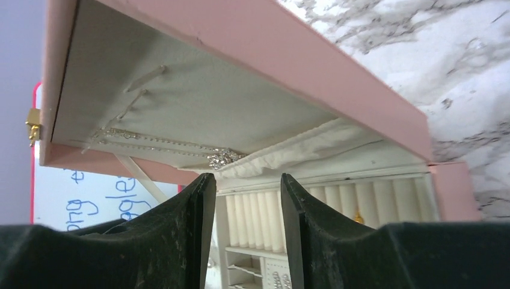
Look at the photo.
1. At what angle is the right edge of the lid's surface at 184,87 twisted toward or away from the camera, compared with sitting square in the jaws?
3° toward.
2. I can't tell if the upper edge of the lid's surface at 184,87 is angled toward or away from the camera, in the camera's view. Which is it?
Toward.
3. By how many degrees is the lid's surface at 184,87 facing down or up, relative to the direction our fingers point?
23° down.
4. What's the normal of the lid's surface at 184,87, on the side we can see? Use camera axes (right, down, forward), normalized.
[-0.05, 0.96, -0.29]
